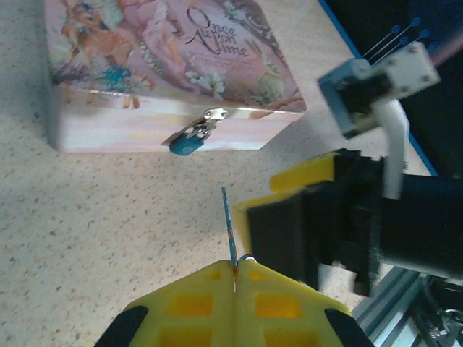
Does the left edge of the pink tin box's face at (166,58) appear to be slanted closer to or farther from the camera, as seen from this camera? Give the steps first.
Normal (right, down, forward): (0.52, -0.43, -0.74)
Result: Closer.
